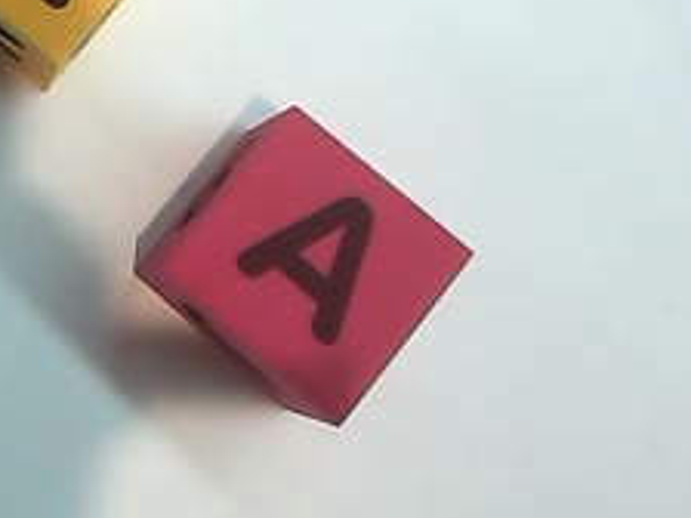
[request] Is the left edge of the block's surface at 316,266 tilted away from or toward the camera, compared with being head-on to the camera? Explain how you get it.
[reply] Normal (right, down, forward): (0.27, -0.03, -0.96)
Result: Toward.
